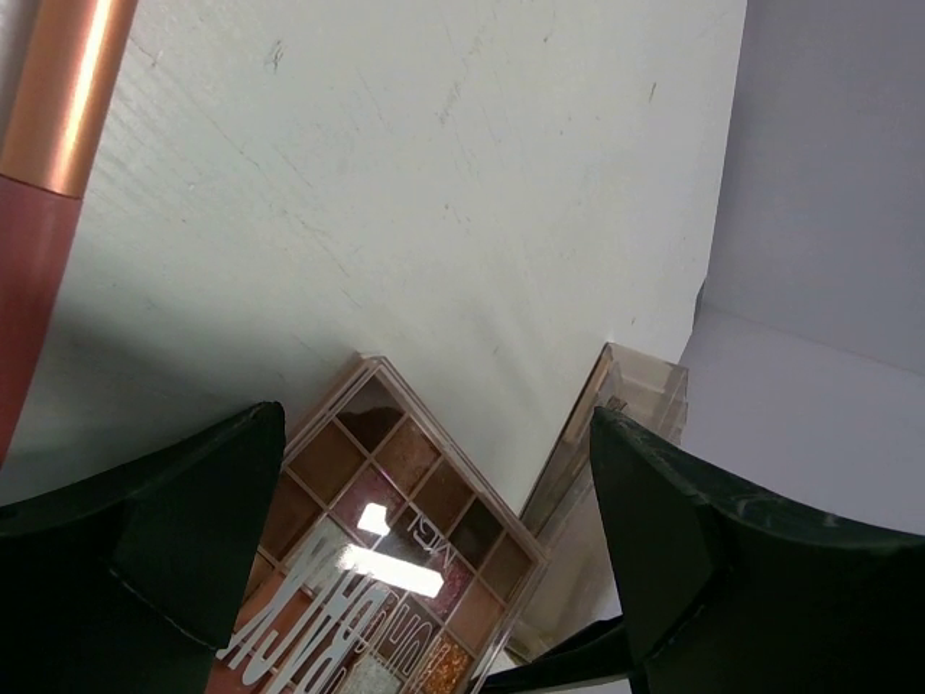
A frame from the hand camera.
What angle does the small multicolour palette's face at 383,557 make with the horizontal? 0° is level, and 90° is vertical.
32°
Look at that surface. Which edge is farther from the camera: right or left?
right
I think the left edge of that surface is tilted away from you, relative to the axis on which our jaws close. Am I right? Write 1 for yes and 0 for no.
0
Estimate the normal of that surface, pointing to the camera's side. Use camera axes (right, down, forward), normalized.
(0.66, -0.08, -0.75)
